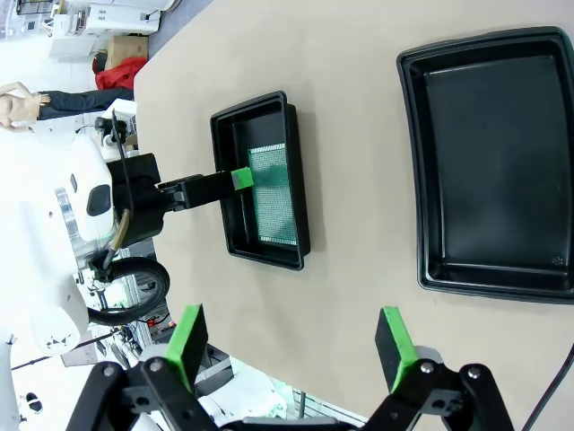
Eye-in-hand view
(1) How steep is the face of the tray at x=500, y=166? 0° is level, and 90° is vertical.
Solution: 1 deg
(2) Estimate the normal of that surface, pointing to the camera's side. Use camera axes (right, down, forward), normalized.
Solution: x=-0.68, y=0.18, z=-0.71
